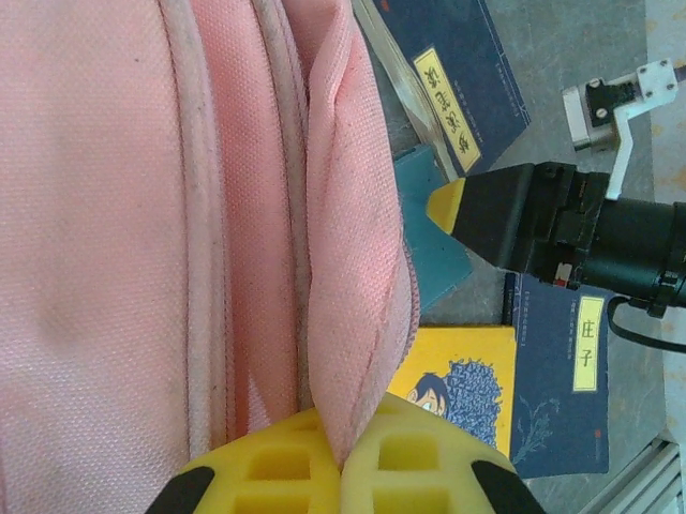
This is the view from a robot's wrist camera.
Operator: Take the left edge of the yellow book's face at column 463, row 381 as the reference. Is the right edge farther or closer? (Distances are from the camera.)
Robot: Farther.
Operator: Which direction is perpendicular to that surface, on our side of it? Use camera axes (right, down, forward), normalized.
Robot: x=0.56, y=-0.01, z=-0.83
